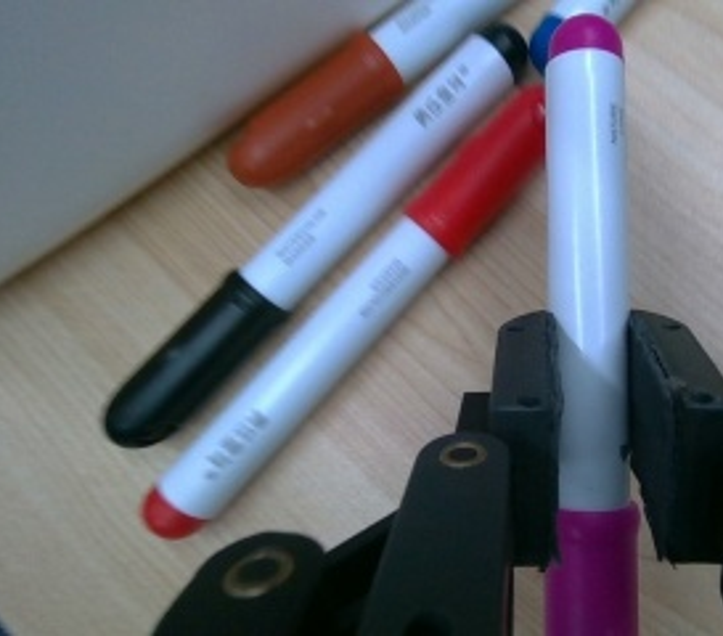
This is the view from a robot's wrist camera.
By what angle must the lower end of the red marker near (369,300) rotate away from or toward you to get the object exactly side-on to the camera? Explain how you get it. Ends: lower (156,533); upper (553,100)
Axis, upper to lower (right, down, forward): x=-0.66, y=0.75, z=0.12
Result: turn it 6° toward me
